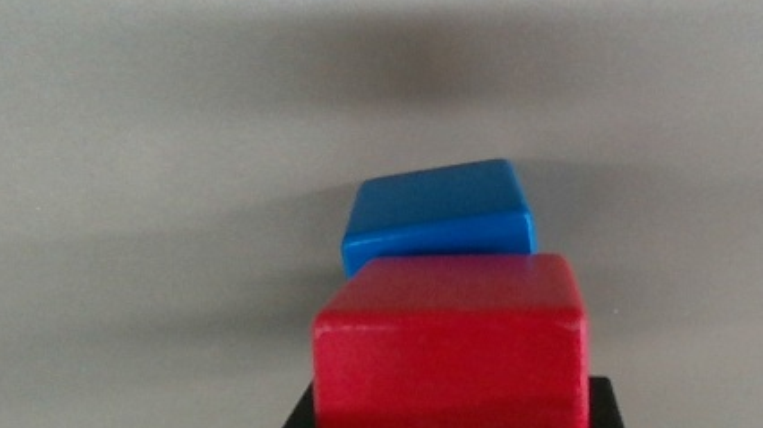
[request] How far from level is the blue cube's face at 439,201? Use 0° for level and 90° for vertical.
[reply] 88 deg
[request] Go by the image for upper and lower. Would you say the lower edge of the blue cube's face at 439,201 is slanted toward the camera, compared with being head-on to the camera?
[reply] yes
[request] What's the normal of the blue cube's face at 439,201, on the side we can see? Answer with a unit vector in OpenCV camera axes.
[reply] x=-0.18, y=-0.92, z=-0.36
